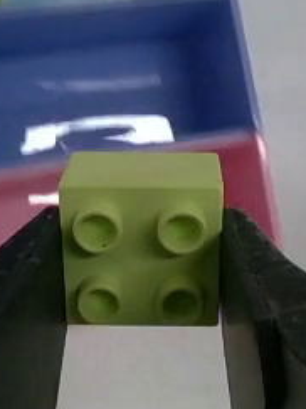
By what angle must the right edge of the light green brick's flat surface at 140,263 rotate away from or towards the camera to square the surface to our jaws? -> Turn it 1 degree towards the camera.
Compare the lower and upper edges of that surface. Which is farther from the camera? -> Lower.
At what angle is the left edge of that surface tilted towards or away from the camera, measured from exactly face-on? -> 1 degree away.
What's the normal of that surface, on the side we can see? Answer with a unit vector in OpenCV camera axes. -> (0.00, 0.37, -0.93)
